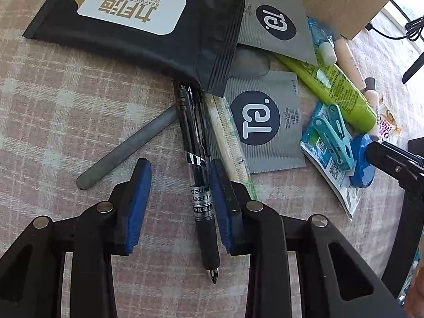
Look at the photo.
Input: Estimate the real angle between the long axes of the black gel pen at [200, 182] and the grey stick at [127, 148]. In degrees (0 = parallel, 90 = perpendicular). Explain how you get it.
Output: Ends: upper [186, 79]; lower [212, 283]
Axis, lower to upper (right, down, forward): [-0.14, -0.99, -0.08]
Other ends: right [177, 109]; left [77, 186]
Other axis, left to right: [0.73, -0.65, 0.23]
Result: 59°.
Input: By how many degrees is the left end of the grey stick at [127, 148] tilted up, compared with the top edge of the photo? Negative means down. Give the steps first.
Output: Ends: left [77, 186]; right [177, 109]
Result: -38
